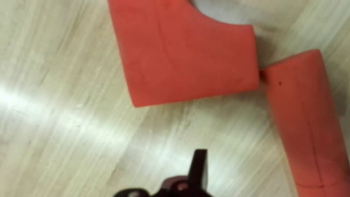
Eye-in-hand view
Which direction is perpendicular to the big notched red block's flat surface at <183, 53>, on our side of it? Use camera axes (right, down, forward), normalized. x=-0.20, y=0.15, z=-0.97
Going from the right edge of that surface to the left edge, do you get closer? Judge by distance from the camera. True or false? False
